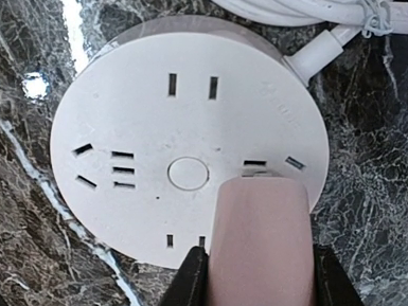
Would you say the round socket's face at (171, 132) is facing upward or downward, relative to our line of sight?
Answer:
down
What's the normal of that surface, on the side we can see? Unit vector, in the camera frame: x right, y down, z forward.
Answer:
(-0.02, 0.51, -0.86)
